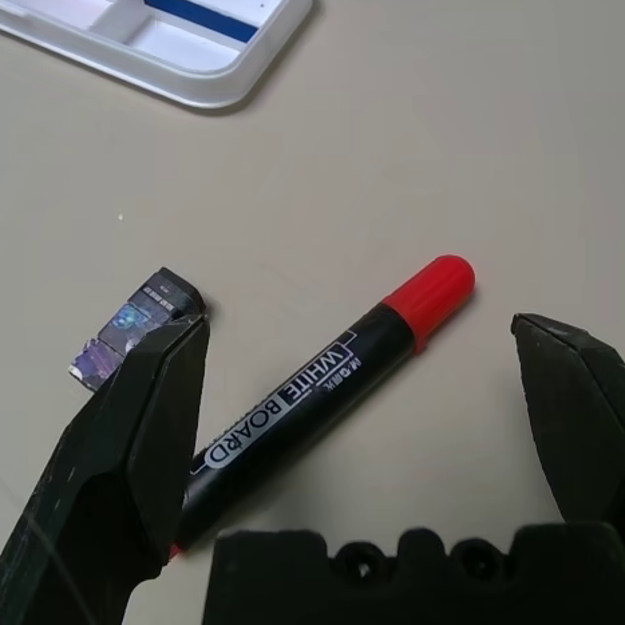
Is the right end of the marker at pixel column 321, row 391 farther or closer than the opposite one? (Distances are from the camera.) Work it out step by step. Ends: right column 467, row 262; left column 164, row 529
Axis, left to right (right, down, forward): (0.74, -0.61, 0.28)
Result: Farther.
